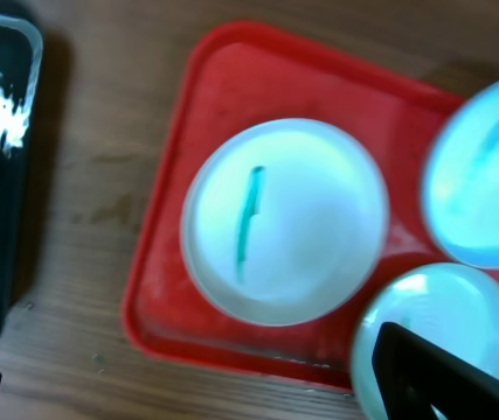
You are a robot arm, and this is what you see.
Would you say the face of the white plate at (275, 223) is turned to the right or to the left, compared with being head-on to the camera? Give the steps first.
Normal (right, down, forward): x=0.28, y=0.20, z=-0.94
Result: to the right
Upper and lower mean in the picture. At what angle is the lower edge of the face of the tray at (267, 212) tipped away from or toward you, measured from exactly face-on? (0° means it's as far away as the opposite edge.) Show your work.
Normal (right, down, forward): x=0.28, y=0.18, z=-0.94
Result: 12 degrees away from me
